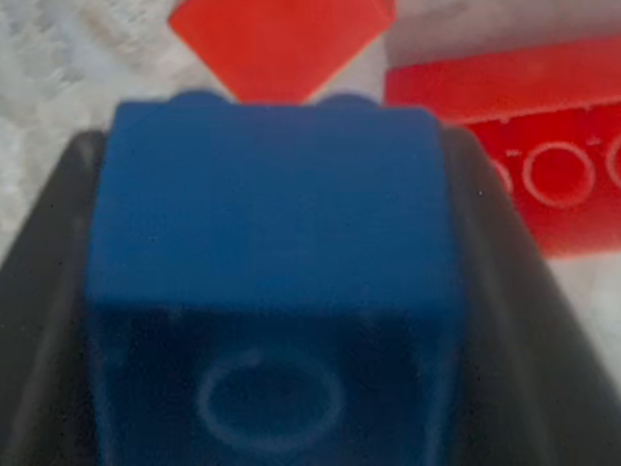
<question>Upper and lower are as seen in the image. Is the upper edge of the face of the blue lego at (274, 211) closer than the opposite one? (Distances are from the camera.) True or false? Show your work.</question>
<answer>Normal (right, down, forward): (0.10, -0.40, -0.91)
Result: false</answer>
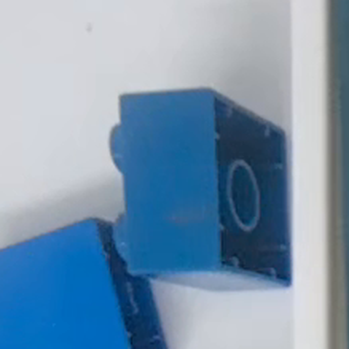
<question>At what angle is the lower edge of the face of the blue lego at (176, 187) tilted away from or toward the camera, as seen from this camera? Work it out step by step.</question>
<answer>Normal (right, down, forward): (-0.48, -0.16, -0.86)
Result: toward by 10 deg</answer>
